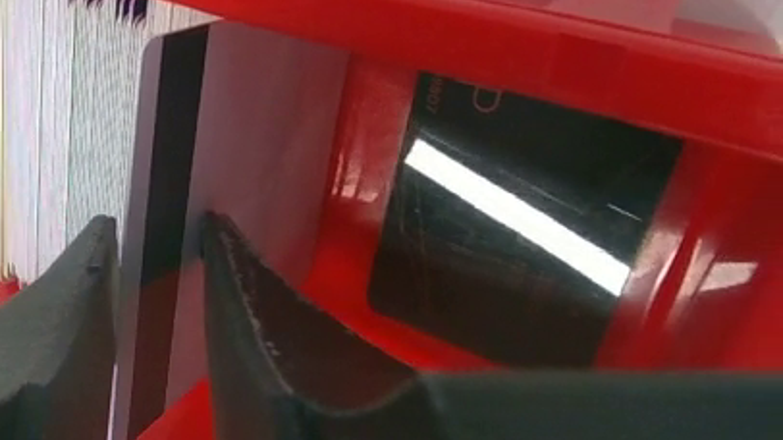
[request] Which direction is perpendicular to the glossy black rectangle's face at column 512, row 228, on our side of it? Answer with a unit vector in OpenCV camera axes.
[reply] (-0.35, 0.38, -0.86)
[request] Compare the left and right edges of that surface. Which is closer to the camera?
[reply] right
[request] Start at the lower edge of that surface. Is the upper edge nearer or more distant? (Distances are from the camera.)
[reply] nearer
